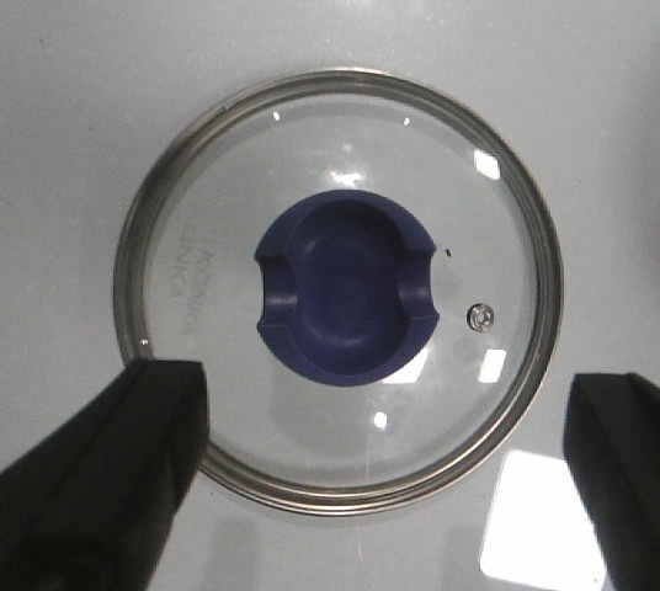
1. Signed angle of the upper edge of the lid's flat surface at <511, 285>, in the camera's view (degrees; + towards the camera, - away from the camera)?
-1
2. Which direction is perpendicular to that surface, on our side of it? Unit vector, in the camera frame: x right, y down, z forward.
(-0.03, 0.01, -1.00)
